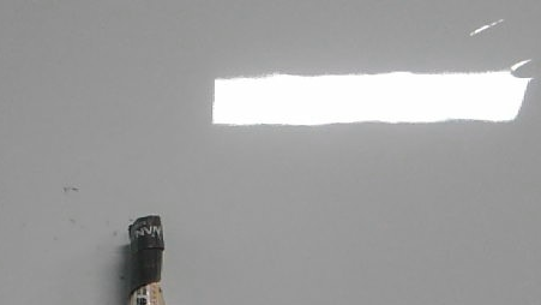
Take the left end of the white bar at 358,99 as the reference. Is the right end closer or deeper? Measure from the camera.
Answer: Deeper.
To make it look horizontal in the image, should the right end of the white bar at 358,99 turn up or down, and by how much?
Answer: Turn it down by 1 deg.
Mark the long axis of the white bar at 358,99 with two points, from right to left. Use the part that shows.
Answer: 527,96 and 213,102
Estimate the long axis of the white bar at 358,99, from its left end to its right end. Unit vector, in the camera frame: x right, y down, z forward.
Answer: (0.98, 0.00, 0.21)
